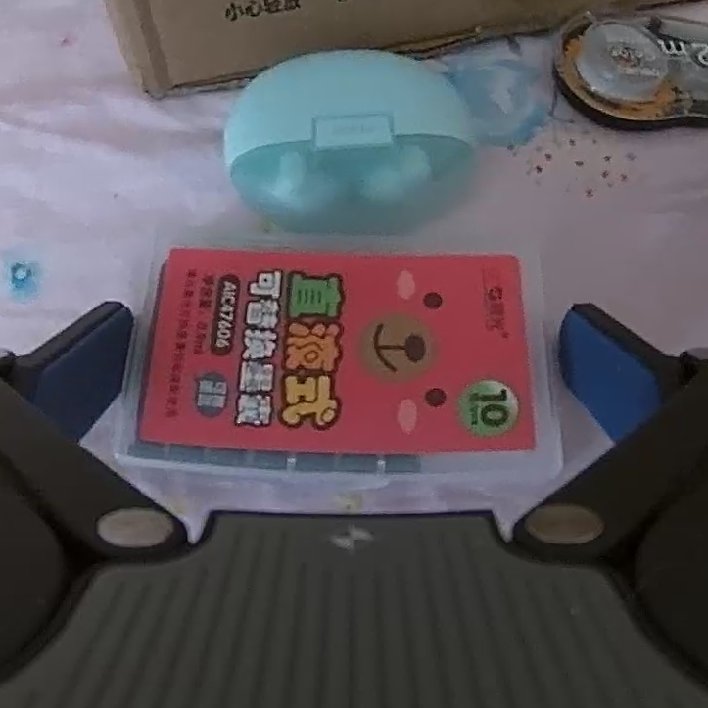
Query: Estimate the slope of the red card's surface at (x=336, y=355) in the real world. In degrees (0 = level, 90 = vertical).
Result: 2°
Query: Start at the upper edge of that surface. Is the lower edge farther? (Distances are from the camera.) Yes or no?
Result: no
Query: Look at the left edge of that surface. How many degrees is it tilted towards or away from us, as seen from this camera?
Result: towards us by 1°
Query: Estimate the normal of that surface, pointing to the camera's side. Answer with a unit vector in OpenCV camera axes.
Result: (0.03, -0.35, -0.94)
